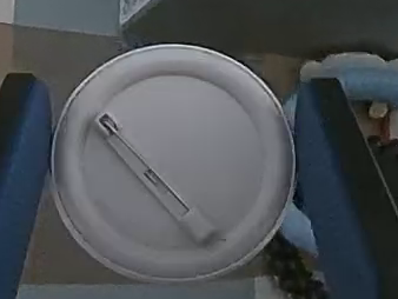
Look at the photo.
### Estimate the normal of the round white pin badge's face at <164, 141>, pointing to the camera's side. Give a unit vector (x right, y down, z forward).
[0.10, -0.12, -0.99]

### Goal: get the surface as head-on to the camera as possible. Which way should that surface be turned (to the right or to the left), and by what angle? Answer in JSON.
{"turn": "left", "degrees": 3}

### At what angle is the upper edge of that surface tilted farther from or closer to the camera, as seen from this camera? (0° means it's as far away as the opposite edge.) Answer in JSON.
{"direction": "farther", "degrees": 7}

